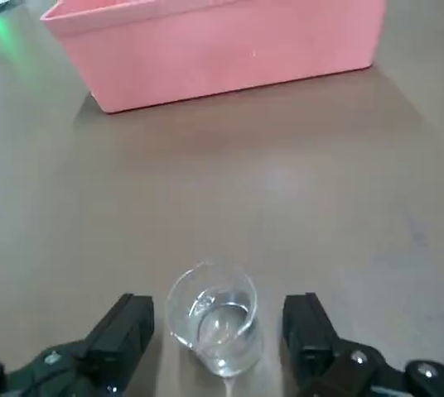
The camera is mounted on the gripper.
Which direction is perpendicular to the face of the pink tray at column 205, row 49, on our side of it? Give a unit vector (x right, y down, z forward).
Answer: x=0.05, y=0.78, z=-0.63
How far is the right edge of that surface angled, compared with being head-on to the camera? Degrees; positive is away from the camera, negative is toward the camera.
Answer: 0
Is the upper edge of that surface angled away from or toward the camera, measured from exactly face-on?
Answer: toward the camera
